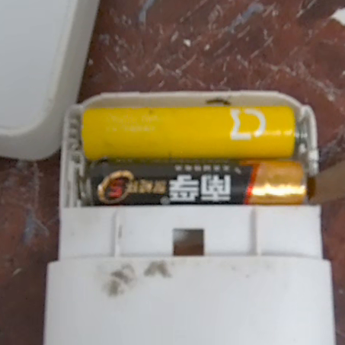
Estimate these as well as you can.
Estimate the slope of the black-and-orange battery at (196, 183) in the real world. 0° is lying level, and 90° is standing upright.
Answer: 0 degrees
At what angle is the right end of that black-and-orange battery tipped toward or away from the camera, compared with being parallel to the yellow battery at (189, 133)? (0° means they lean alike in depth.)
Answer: 0 degrees
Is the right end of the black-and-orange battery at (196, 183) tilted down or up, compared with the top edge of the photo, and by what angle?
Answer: 1 degree up
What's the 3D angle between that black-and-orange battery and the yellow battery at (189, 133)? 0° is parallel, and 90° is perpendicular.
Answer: 0 degrees
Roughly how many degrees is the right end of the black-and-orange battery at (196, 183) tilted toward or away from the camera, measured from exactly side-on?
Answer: 2 degrees toward
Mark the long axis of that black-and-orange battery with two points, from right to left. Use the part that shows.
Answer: (306, 182) and (85, 185)
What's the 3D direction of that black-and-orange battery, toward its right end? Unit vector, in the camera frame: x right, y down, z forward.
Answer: x=1.00, y=-0.01, z=-0.07
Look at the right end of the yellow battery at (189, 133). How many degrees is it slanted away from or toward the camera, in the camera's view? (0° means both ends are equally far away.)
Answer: 2 degrees toward
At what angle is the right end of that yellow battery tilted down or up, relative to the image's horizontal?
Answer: 1 degree up
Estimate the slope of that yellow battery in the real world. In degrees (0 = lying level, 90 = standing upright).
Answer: 0 degrees
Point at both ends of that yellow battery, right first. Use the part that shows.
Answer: (295, 131) and (81, 135)
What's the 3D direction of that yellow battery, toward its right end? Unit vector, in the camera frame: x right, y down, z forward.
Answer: x=1.00, y=-0.02, z=-0.07
